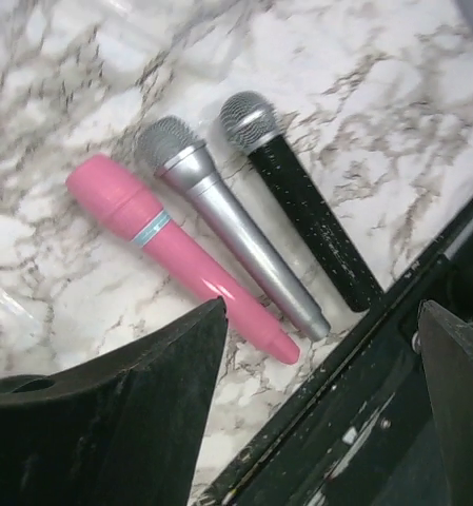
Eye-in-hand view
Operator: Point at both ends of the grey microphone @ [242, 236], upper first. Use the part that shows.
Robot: [152, 123] and [323, 338]
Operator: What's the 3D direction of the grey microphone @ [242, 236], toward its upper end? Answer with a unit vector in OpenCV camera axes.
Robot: x=-0.61, y=-0.77, z=-0.20
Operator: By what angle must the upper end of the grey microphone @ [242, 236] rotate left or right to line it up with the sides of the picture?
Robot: Turn it right by 39 degrees
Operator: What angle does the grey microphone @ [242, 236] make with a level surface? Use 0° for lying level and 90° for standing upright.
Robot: 5 degrees
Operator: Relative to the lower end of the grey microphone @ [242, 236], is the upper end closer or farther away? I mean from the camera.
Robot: Closer
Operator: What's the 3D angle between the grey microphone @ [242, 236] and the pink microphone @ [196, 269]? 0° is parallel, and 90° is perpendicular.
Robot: 7 degrees
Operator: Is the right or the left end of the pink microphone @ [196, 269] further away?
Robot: Right
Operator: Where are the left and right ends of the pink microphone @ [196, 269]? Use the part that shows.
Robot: [79, 166] and [298, 358]
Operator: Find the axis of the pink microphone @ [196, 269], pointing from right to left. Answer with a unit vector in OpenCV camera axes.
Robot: x=-0.70, y=-0.68, z=-0.21
